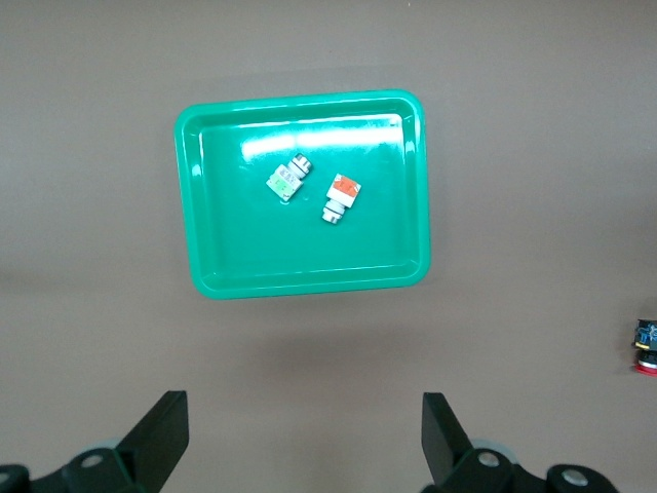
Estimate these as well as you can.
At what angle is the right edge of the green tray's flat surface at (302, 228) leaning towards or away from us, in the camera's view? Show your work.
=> Normal (right, down, forward): [-0.01, 0.12, -0.99]
Result: 4° towards
